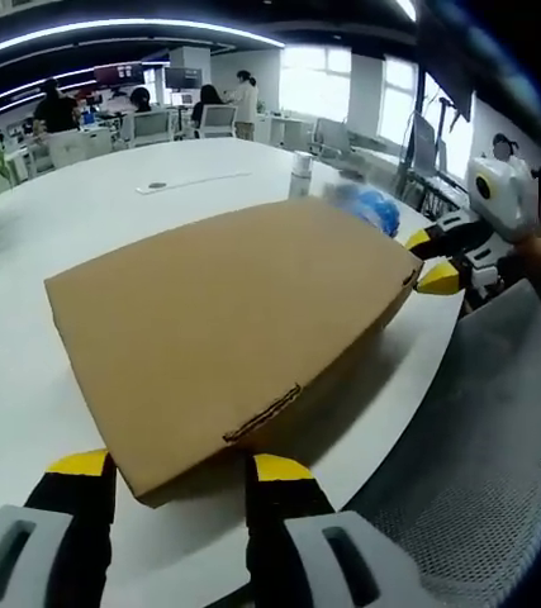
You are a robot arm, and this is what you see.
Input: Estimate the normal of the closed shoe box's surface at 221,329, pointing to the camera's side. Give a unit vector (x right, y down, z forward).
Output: [0.20, -0.71, -0.67]
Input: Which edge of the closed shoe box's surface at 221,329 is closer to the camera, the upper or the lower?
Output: Lower.
